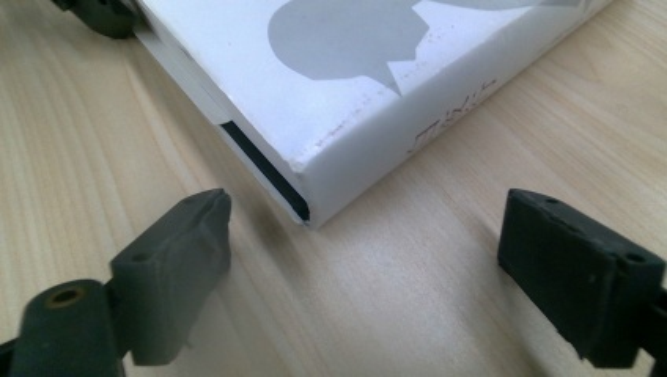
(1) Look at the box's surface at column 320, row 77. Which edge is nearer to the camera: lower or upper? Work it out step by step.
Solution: Normal (right, down, forward): x=0.00, y=-0.44, z=-0.90
Result: Lower
